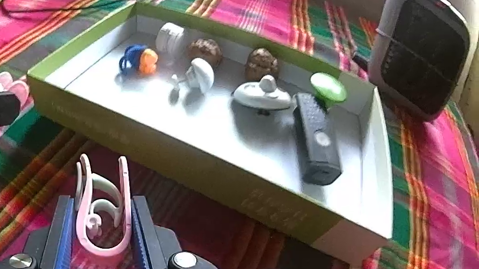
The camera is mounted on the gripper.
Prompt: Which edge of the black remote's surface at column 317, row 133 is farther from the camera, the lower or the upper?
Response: upper

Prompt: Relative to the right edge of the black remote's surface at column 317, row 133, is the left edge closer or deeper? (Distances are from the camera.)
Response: closer

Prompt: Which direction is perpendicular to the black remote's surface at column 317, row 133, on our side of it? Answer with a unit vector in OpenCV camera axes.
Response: [0.22, -0.65, -0.73]

